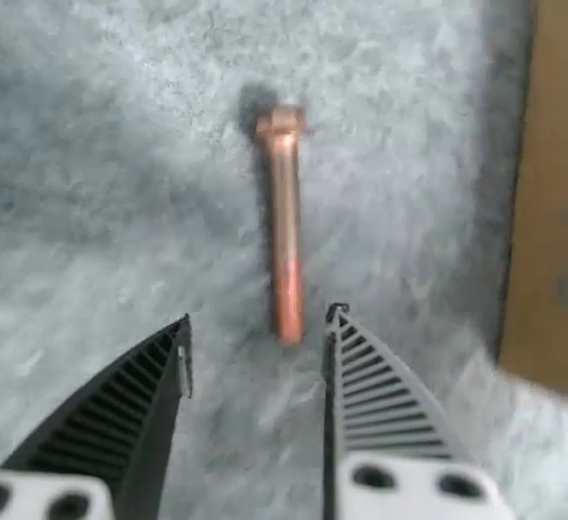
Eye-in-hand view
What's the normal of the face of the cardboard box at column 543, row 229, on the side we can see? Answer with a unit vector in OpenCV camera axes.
x=-0.93, y=-0.11, z=-0.36
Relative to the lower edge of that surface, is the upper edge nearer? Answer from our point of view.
No
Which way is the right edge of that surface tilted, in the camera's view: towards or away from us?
Towards us
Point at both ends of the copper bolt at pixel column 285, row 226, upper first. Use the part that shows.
column 281, row 105 and column 289, row 342
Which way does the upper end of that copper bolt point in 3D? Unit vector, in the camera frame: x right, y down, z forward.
x=-0.03, y=-0.99, z=-0.12
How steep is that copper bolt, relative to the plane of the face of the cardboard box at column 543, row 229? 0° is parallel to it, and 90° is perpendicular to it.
11°
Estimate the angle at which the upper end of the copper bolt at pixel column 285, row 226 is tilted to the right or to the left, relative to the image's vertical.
2° to the left
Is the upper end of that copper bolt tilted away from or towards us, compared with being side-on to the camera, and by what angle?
3° towards us
